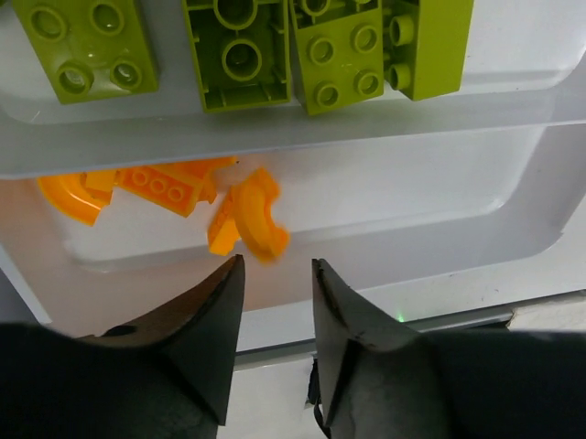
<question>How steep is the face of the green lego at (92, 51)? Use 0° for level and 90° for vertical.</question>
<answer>4°</answer>
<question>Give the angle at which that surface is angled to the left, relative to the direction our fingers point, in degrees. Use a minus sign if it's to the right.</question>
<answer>-16</answer>
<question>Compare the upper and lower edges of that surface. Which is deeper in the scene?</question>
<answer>lower</answer>
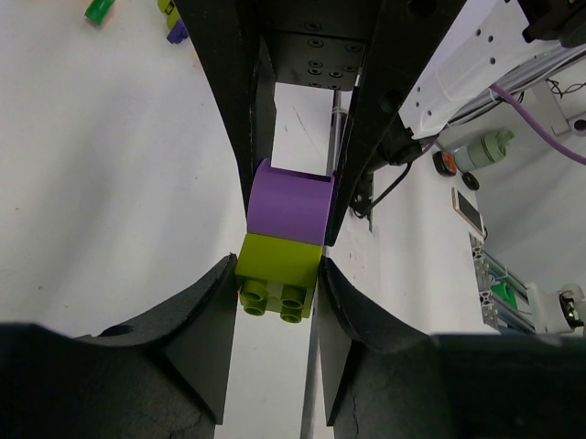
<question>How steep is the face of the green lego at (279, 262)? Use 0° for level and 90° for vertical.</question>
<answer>40°</answer>
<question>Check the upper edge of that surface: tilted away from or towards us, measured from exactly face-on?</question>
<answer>away</answer>
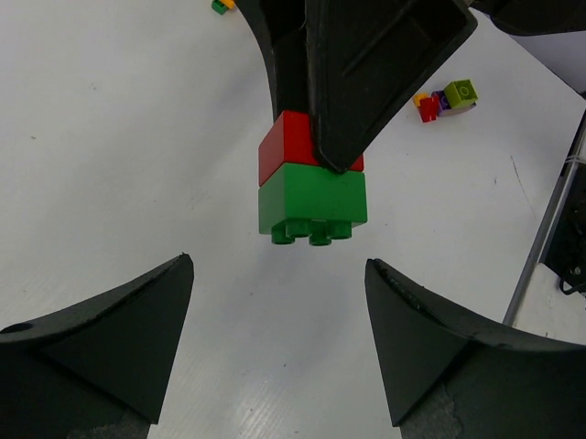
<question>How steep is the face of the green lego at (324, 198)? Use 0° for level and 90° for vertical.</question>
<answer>6°</answer>
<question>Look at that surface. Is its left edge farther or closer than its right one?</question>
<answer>closer</answer>
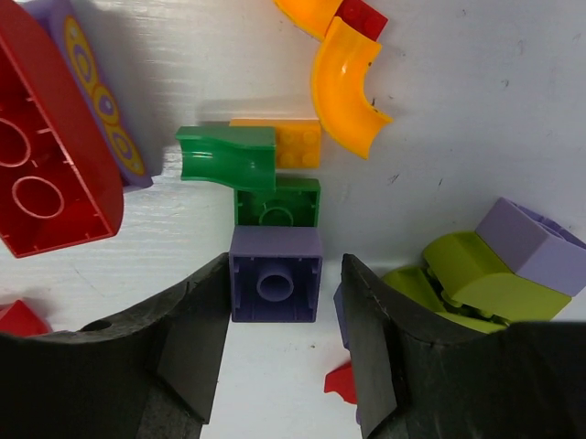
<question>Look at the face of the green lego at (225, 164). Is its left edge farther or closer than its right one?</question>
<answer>farther</answer>
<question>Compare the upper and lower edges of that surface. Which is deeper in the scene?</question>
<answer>lower</answer>
